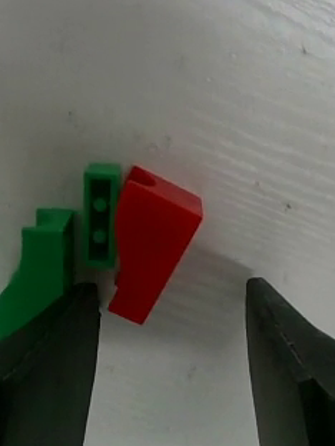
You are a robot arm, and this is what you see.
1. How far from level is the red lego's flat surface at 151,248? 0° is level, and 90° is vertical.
2 degrees
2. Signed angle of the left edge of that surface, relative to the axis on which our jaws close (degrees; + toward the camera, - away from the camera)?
0
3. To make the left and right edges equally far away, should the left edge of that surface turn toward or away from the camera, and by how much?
Turn it 4 degrees toward the camera
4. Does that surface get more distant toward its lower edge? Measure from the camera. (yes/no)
Yes
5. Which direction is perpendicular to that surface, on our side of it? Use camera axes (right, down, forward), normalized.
(-0.04, 0.37, -0.93)
